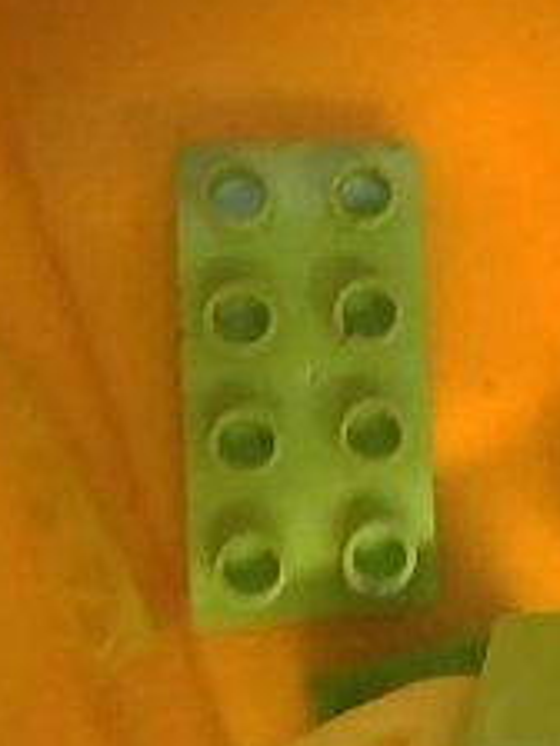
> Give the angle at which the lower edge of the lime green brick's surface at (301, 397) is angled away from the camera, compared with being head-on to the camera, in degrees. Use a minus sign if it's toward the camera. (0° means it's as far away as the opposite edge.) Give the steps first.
Normal (right, down, forward): x=0.03, y=-0.01, z=-1.00
Result: 1
